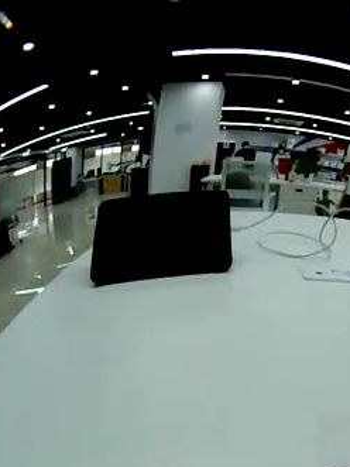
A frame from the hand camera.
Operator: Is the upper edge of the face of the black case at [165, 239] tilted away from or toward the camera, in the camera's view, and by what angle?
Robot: 18° away from the camera.
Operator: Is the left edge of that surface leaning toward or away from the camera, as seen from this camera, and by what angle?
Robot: 5° away from the camera.
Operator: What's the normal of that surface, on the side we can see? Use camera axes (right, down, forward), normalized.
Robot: [-0.05, -0.32, -0.95]
